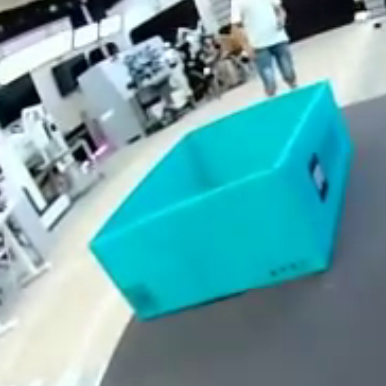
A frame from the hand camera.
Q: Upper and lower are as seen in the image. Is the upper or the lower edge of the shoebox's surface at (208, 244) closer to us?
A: upper
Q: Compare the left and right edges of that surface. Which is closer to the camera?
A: right
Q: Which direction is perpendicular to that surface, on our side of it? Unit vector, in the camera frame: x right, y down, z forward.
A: x=-0.33, y=0.50, z=-0.80
